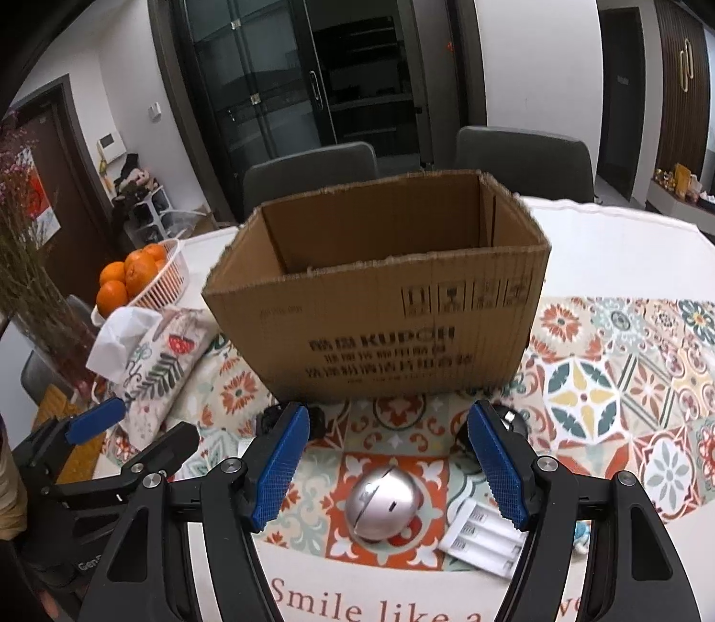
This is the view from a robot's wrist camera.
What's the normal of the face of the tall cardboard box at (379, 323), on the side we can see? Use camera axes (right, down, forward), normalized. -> [-0.07, 0.71, -0.70]
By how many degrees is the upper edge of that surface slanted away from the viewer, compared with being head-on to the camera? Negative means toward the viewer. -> -48
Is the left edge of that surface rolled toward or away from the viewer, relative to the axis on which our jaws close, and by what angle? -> 0 deg
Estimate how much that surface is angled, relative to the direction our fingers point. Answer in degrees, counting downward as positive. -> 34
